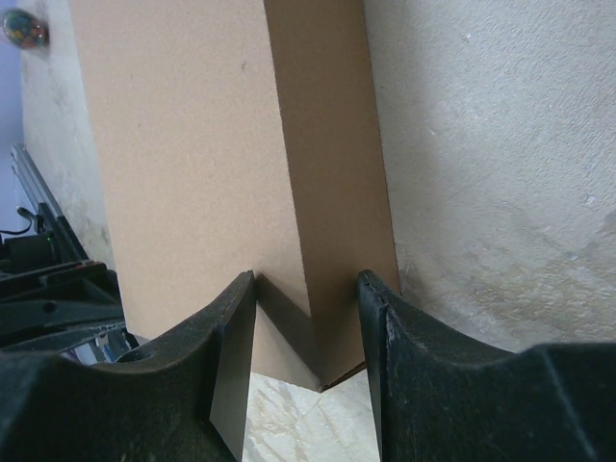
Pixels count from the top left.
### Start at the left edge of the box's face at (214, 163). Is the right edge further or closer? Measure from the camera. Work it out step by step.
Normal (right, down, forward): (-0.69, 0.13, -0.71)
Result: closer

